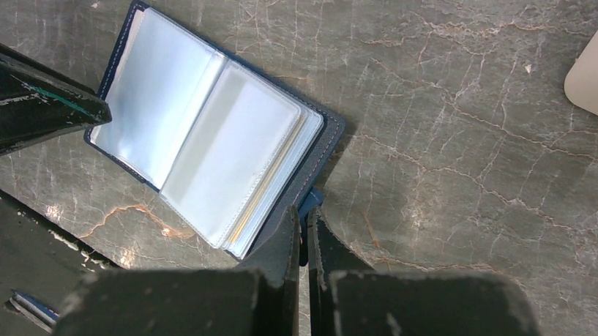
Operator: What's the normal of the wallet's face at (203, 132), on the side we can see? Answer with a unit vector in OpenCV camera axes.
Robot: [-0.36, 0.02, -0.93]
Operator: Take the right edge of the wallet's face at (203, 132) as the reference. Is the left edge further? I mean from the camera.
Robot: Yes
